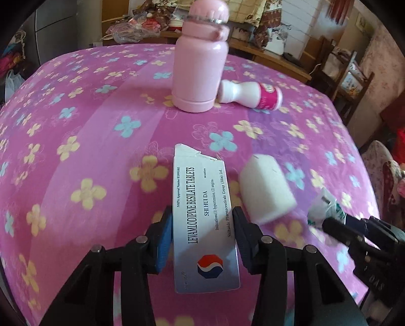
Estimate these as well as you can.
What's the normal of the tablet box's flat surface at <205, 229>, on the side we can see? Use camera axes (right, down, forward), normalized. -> x=0.15, y=-0.55, z=-0.82
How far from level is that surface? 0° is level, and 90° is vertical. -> 2°
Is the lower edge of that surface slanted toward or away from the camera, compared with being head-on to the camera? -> toward the camera
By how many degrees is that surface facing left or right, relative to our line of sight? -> 10° right
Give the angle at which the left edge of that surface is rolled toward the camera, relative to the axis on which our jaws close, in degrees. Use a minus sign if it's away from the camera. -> 8
